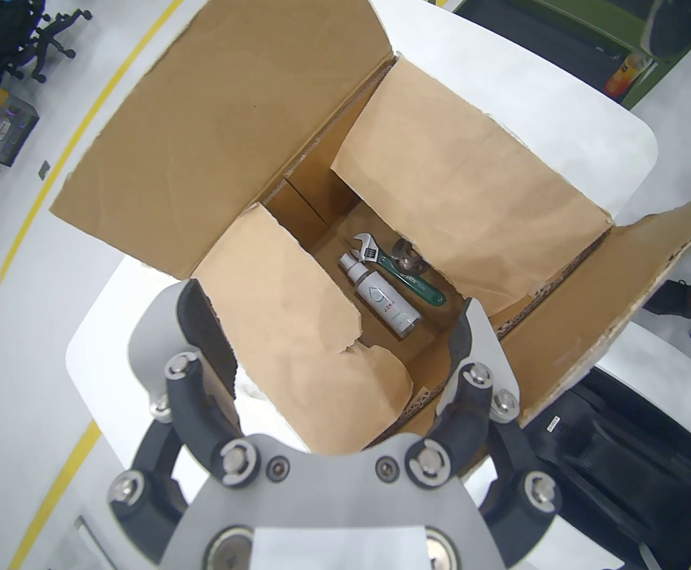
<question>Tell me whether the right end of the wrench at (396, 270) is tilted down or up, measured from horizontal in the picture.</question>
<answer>down</answer>
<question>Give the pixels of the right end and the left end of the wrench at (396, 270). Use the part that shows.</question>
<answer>(442, 304) and (352, 239)</answer>
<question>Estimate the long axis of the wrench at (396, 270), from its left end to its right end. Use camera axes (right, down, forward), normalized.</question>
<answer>x=0.77, y=0.60, z=-0.22</answer>
